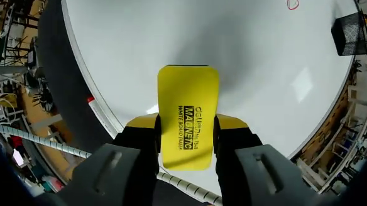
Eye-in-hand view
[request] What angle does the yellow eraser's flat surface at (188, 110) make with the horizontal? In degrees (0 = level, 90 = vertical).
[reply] 6 degrees.
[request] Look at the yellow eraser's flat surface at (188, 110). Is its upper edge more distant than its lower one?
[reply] No.
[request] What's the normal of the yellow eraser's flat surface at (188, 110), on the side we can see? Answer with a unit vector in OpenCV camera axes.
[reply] x=-0.02, y=0.22, z=-0.97
